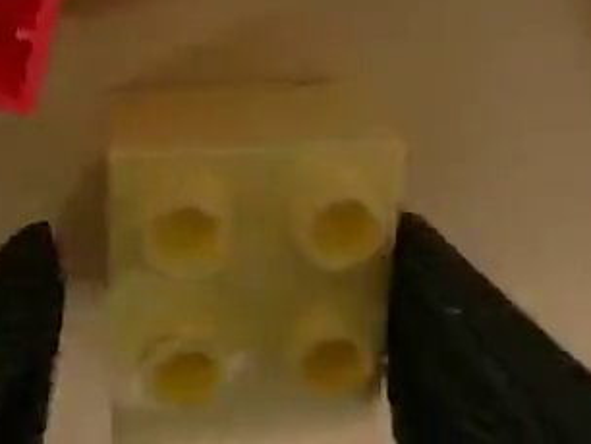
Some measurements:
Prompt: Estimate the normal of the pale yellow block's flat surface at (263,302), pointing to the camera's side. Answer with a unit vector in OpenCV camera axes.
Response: (0.16, 0.47, -0.87)

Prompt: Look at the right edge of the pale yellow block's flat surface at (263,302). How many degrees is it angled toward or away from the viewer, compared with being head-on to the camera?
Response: away from the viewer by 8°

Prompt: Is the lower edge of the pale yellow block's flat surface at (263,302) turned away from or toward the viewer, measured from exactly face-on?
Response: away from the viewer

